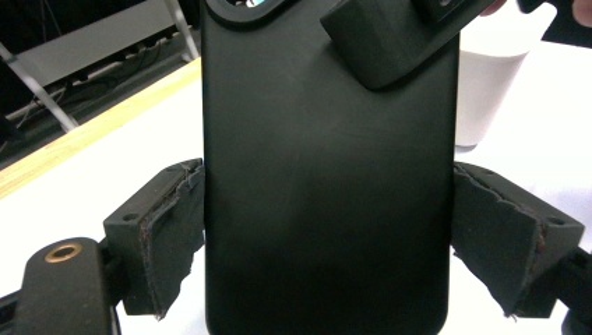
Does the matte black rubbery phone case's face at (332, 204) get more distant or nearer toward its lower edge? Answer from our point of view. more distant
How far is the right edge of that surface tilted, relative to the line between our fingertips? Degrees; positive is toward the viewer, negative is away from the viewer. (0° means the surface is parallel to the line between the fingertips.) 2
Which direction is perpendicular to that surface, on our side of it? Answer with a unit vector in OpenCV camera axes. x=-0.03, y=0.12, z=-0.99
